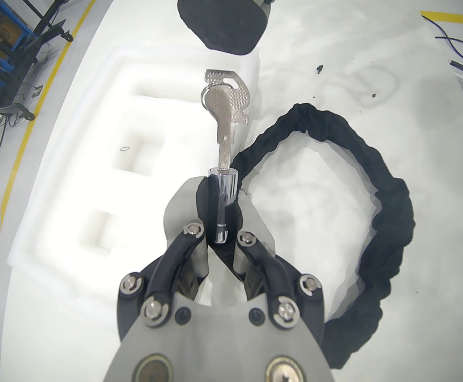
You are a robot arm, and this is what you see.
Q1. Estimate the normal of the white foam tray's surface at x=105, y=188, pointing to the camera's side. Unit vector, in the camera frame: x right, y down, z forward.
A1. x=-0.12, y=-0.29, z=-0.95

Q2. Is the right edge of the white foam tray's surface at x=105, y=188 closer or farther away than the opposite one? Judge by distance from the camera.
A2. closer

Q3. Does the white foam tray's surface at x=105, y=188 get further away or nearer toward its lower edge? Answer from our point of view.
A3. nearer

